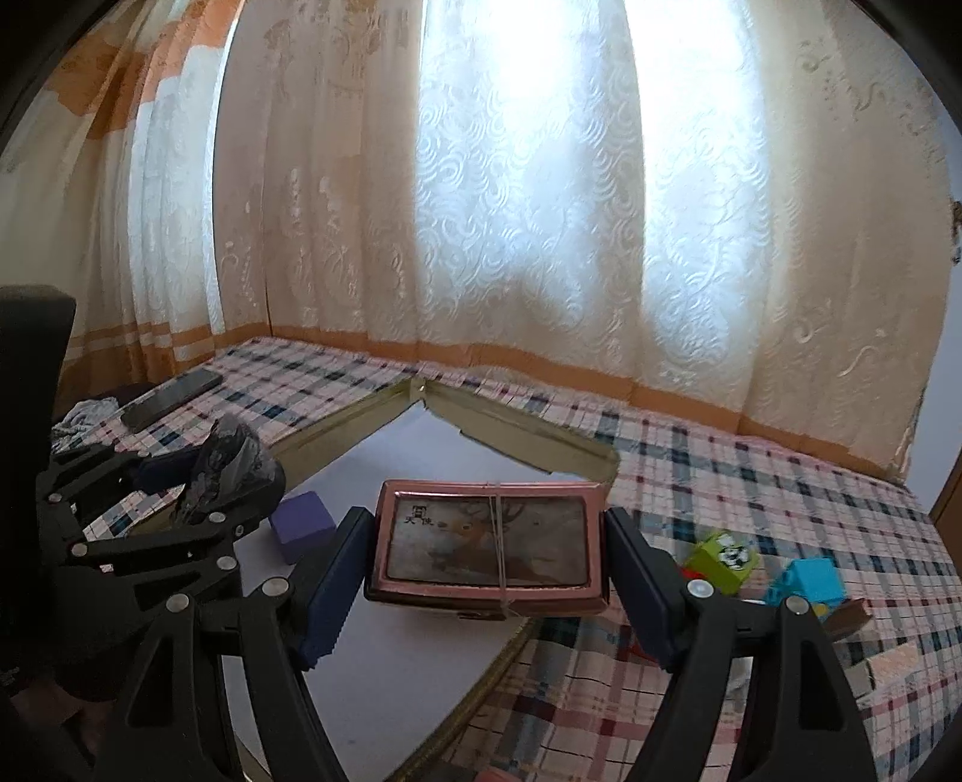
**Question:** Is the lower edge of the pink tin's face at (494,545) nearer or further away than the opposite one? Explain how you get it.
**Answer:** Normal (right, down, forward): x=-0.09, y=-0.66, z=-0.75
Result: nearer

